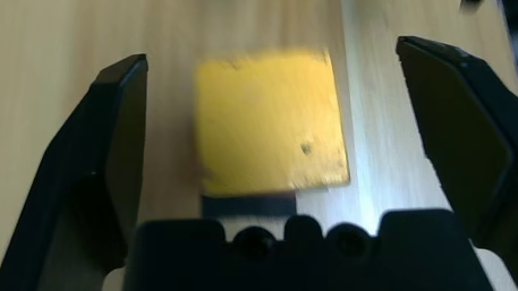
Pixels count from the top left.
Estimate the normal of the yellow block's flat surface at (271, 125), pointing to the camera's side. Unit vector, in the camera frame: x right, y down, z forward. (0.02, -0.11, -0.99)
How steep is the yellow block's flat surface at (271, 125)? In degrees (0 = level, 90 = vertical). 1°
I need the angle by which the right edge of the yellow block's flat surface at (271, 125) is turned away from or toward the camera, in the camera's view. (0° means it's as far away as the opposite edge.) away from the camera by 3°
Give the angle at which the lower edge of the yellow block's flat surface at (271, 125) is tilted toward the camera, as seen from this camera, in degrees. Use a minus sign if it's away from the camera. 9
